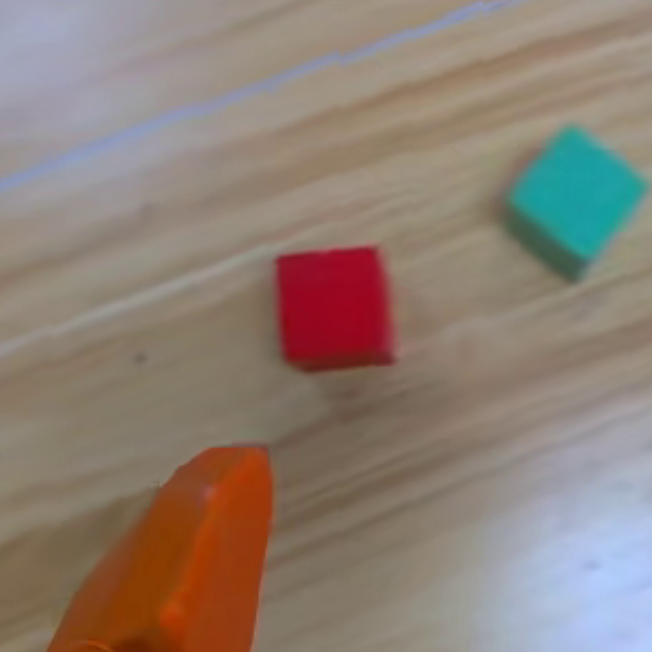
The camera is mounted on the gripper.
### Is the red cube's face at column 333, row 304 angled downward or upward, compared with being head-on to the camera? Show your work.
Normal (right, down, forward): [-0.15, -0.18, -0.97]
Result: Up

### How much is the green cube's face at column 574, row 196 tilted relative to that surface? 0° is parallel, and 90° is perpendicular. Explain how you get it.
Normal (right, down, forward): [-0.14, -0.20, -0.97]
Other normal: [-0.15, -0.18, -0.97]
Result: 1 deg

